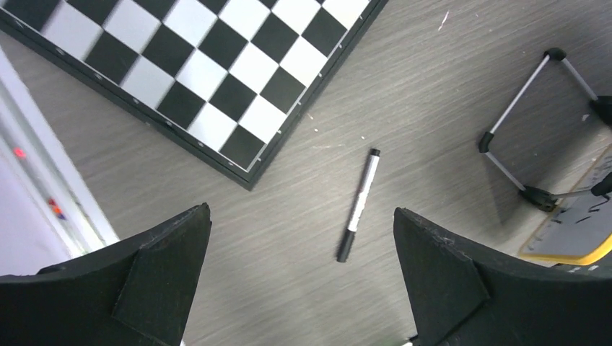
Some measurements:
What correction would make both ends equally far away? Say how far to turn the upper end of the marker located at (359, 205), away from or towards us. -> turn it away from us by 10°
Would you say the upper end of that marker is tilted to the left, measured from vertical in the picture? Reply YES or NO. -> NO
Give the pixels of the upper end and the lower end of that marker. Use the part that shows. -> (377, 149) and (340, 262)
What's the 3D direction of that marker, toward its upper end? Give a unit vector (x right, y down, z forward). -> [0.28, -0.95, -0.12]
